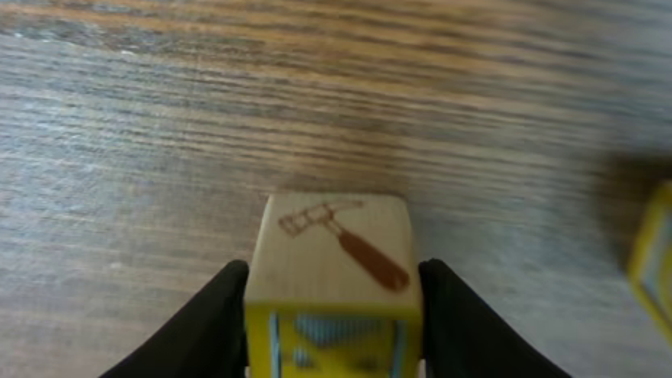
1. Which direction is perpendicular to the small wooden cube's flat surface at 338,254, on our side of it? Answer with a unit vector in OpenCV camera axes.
[0.02, -0.82, -0.57]
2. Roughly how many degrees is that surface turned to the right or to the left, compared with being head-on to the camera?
To the right by 2 degrees
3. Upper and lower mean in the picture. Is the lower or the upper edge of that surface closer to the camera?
The lower edge
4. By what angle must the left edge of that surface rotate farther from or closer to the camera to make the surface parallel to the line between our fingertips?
Turn it farther from the camera by 1 degree
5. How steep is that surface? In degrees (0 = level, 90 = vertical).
89 degrees
